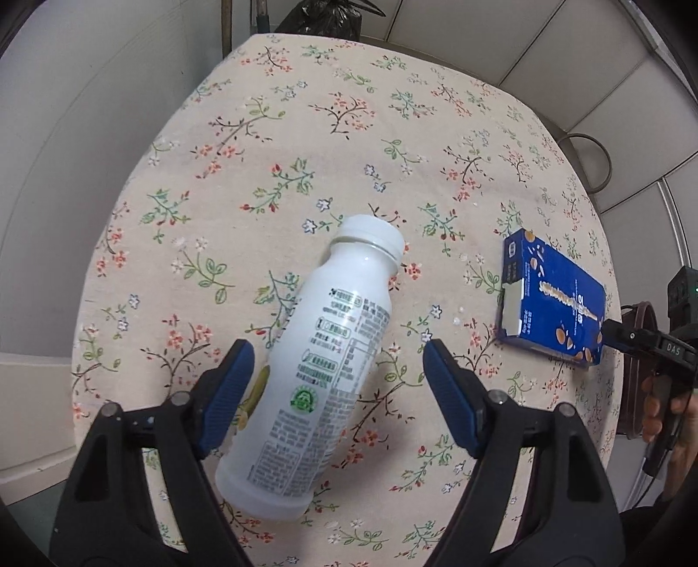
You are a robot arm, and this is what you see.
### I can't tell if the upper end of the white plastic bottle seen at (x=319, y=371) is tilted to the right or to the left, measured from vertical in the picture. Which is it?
Right

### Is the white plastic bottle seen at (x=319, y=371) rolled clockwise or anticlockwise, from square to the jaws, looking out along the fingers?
Clockwise

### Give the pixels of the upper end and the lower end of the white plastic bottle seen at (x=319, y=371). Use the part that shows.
(x=379, y=219) and (x=255, y=517)

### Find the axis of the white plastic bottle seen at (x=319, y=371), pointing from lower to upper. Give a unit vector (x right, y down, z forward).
x=0.35, y=-0.87, z=0.34

